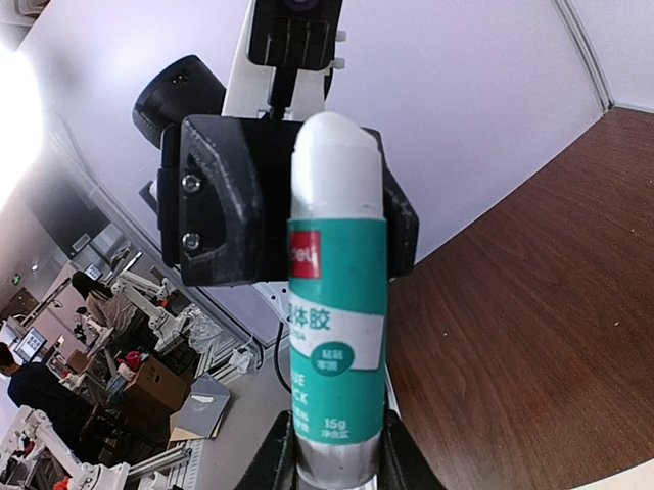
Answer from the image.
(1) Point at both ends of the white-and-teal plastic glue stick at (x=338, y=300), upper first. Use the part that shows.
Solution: (x=337, y=112) and (x=338, y=488)
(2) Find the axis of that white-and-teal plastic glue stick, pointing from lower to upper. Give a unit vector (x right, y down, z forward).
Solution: x=0.00, y=-1.00, z=-0.06
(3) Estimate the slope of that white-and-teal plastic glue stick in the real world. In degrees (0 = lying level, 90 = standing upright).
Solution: 46 degrees
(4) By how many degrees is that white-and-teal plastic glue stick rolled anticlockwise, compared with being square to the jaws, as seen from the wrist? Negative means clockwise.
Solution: -1
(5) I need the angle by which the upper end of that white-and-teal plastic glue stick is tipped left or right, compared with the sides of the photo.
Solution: 0 degrees
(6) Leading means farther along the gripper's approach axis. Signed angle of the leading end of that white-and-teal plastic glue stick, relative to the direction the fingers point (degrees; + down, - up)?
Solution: -69
